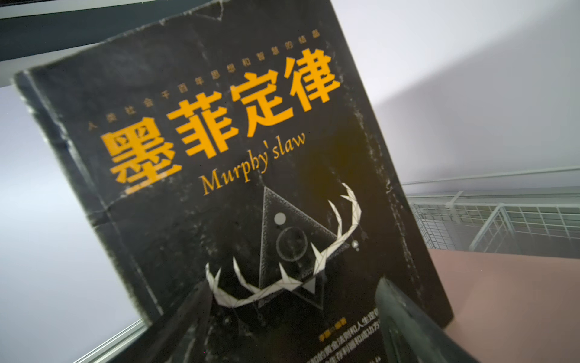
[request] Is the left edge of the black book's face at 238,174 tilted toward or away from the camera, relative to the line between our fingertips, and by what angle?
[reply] 12° toward
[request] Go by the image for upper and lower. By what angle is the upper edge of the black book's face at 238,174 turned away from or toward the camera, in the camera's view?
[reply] 2° away
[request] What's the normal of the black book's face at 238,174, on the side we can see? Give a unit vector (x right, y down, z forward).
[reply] [0.20, -0.01, -0.98]
